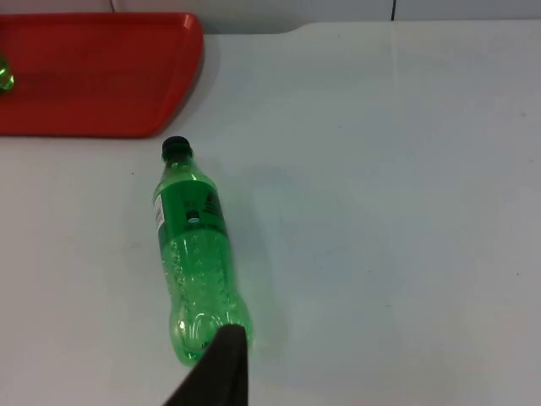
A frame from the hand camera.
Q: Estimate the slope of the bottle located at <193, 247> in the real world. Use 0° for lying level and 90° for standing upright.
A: 5°
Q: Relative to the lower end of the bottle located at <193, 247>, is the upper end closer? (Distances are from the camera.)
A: No
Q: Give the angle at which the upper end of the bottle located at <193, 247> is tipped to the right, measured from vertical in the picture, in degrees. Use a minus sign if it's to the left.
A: -9
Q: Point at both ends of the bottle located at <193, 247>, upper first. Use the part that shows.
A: <174, 136> and <211, 360>
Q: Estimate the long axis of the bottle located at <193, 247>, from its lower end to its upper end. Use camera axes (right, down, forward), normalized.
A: (-0.23, -0.67, 0.71)
